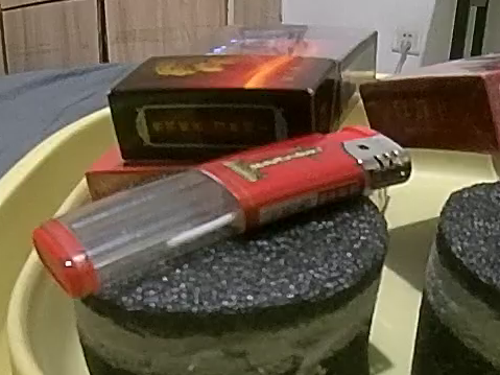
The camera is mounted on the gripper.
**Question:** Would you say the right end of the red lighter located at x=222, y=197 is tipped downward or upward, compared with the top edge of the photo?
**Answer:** up

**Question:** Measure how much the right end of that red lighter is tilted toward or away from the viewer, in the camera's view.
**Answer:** 27 degrees away

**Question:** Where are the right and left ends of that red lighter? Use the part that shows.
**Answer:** x=405, y=145 and x=44, y=270

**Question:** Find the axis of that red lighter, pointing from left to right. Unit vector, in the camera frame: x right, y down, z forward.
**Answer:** x=0.84, y=-0.29, z=0.45

